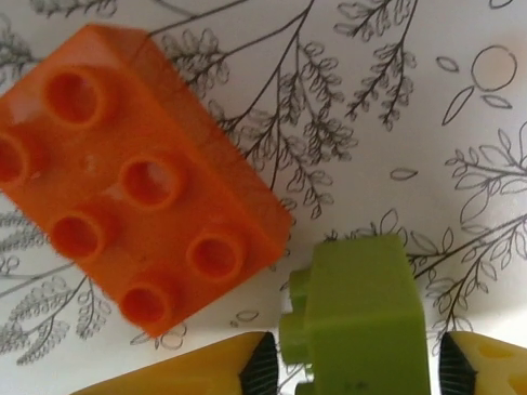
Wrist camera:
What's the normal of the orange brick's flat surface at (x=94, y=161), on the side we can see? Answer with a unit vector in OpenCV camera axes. x=-0.16, y=0.32, z=-0.93
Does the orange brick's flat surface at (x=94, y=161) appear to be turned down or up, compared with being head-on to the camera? Down.
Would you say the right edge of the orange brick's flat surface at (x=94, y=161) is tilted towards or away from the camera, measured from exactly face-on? Towards.
